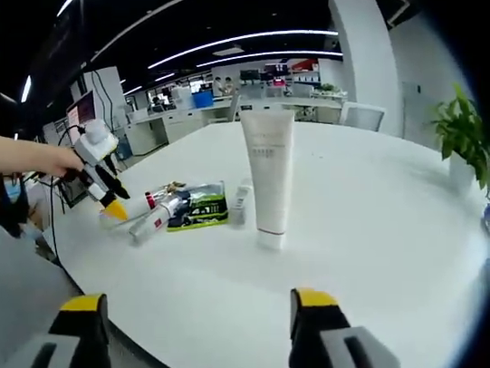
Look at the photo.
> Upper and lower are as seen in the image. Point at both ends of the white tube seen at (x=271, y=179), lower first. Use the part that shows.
(x=270, y=249) and (x=266, y=110)
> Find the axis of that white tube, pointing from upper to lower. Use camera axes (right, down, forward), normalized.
(0.08, 0.91, 0.42)
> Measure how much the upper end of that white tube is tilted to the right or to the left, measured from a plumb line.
1 degree to the right
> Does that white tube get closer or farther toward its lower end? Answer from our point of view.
Farther
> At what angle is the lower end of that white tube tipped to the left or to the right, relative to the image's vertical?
1 degree to the right
